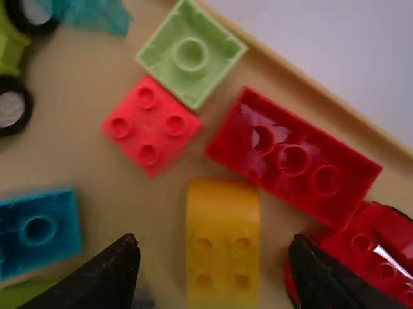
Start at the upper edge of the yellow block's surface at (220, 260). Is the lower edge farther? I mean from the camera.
yep
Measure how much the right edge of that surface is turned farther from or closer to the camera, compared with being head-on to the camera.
1 degree closer to the camera
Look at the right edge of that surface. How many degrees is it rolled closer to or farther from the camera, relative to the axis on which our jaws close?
2 degrees closer to the camera
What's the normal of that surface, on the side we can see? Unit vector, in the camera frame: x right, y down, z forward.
[-0.07, 0.09, -0.99]
